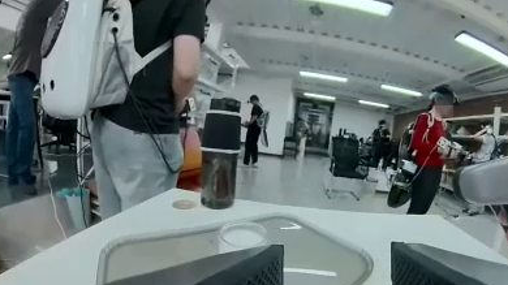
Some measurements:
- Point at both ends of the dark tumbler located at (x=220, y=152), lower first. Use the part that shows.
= (x=216, y=208) and (x=227, y=98)
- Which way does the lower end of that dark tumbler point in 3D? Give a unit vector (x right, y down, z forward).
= x=-0.13, y=0.99, z=0.09
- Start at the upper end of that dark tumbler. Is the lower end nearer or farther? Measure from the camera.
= farther
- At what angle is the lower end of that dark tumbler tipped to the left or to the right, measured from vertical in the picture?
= left by 6°
